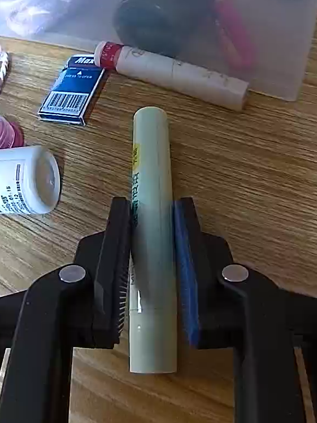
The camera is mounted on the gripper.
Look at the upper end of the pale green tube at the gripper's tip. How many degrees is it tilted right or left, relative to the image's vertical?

1° left

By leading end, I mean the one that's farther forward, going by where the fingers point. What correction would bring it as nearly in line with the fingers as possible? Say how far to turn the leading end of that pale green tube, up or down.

Turn it 40° down

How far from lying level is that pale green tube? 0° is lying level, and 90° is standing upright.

4°

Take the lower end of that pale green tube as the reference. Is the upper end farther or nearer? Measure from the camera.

Farther

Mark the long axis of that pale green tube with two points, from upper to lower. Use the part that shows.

x=149, y=106 and x=154, y=374

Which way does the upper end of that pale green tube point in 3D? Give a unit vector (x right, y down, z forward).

[-0.03, -0.94, 0.35]

